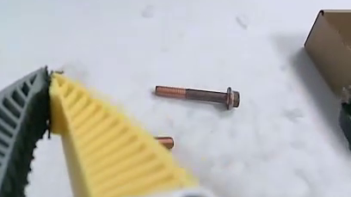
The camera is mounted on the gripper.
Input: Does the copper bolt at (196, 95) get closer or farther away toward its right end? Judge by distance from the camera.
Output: farther away
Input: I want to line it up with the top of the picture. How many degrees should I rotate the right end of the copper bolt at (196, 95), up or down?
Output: turn it up by 7 degrees
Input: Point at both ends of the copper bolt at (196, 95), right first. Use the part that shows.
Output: (239, 100) and (155, 90)
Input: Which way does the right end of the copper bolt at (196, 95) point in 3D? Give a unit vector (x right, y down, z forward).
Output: (0.99, 0.09, 0.11)
